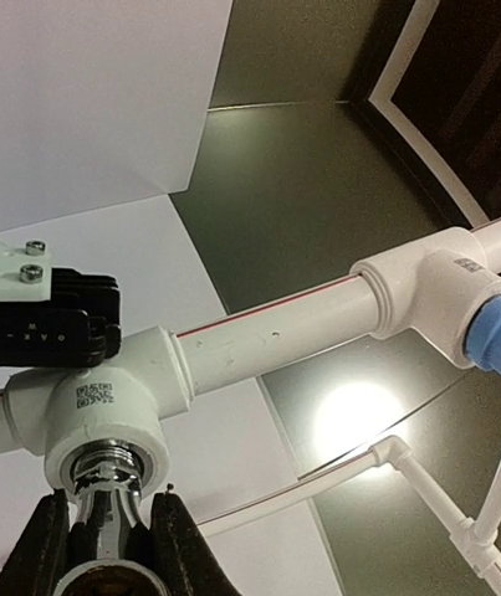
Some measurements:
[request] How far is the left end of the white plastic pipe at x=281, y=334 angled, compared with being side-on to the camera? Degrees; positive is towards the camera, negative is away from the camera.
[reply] 23
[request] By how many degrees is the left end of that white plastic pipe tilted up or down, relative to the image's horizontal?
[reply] Down by 21°
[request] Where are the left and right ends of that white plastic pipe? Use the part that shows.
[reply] x=187, y=368 and x=375, y=297
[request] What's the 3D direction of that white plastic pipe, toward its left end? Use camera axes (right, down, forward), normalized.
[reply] x=-0.89, y=0.30, z=-0.34
